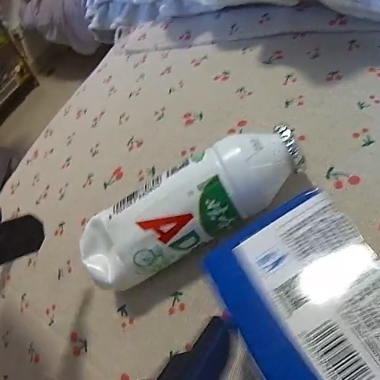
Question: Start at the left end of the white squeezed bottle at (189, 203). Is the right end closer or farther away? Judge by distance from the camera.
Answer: Closer

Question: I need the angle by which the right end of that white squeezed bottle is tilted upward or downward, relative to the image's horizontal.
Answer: Up by 31°

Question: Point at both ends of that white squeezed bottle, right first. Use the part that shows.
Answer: (297, 143) and (87, 271)

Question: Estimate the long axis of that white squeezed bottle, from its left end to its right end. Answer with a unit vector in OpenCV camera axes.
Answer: x=0.86, y=-0.49, z=-0.15

